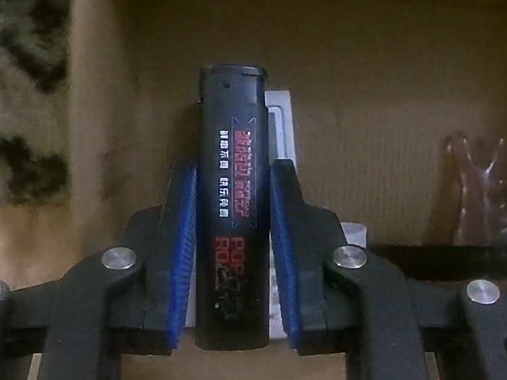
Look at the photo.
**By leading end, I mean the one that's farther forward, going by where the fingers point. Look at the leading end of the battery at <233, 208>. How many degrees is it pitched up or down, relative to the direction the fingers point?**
54° up.

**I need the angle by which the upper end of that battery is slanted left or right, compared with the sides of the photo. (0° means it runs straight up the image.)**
1° right.

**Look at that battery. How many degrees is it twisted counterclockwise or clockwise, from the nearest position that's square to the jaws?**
1° clockwise.

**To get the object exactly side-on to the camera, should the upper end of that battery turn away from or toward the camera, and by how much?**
Turn it 1° toward the camera.

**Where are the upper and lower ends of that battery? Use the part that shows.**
<235, 64> and <230, 350>

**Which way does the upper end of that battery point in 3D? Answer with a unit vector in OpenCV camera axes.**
x=0.01, y=-1.00, z=0.05

